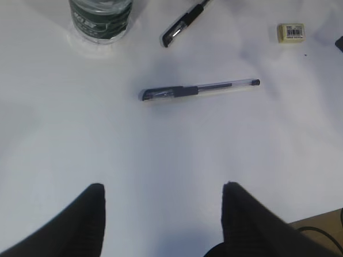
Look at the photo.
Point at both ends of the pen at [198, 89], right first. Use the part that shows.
[259, 81] and [141, 96]
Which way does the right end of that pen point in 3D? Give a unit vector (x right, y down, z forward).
[0.94, -0.15, 0.32]
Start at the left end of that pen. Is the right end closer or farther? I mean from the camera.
Farther.
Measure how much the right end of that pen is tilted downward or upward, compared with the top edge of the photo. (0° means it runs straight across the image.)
7 degrees upward.
